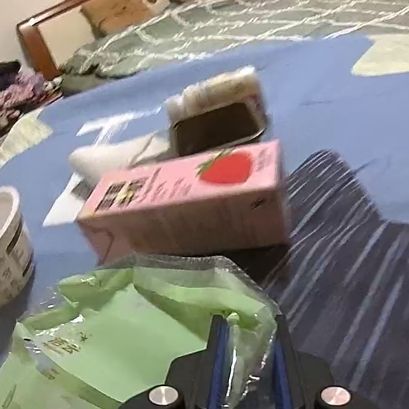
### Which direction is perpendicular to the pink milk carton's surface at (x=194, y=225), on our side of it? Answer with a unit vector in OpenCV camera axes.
x=-0.15, y=0.55, z=-0.82

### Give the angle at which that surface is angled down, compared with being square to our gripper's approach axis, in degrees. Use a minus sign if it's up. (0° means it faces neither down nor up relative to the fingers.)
24

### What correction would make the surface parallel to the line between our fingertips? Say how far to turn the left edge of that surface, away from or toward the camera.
Turn it toward the camera by 3°.

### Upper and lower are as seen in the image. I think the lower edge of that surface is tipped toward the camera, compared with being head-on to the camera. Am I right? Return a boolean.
False

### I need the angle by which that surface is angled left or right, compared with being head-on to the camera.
Left by 12°.

